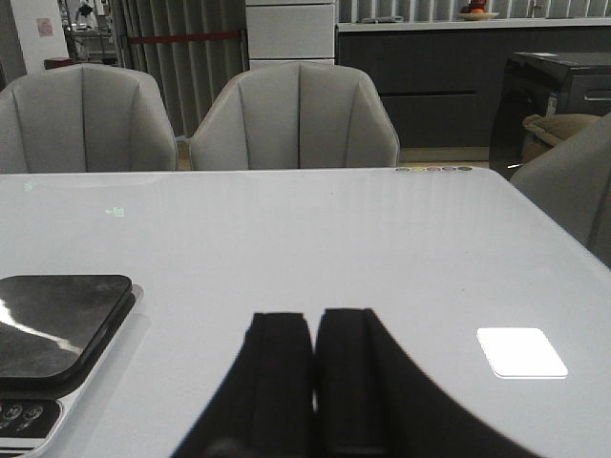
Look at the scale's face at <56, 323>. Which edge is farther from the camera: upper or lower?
the upper edge
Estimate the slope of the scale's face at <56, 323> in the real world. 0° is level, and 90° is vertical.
1 deg
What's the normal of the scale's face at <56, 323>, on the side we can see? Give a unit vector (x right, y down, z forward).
(-0.02, -0.90, -0.43)
